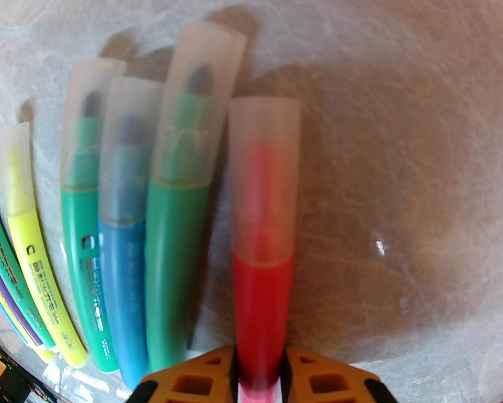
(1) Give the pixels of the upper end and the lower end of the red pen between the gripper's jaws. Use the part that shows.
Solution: (262,96) and (260,395)
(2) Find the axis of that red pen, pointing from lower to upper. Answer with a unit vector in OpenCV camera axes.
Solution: (-0.01, -0.95, -0.31)
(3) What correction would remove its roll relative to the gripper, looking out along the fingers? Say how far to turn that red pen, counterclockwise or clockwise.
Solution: 0 degrees
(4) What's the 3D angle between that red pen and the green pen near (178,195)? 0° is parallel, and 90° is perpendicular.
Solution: 14 degrees
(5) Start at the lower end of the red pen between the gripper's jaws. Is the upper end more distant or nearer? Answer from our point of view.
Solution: nearer
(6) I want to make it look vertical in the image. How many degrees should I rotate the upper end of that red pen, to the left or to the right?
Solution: turn it 1 degree to the left
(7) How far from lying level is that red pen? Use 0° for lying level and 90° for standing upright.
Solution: 1 degree
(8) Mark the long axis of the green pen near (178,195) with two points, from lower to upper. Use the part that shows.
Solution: (166,372) and (216,24)
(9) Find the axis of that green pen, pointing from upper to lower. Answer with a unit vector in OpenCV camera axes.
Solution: (-0.23, 0.92, 0.31)
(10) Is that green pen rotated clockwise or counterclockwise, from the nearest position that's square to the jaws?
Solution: clockwise
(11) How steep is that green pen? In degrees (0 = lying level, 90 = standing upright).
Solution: 2 degrees
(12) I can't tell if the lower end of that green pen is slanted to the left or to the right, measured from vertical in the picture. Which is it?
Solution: to the left
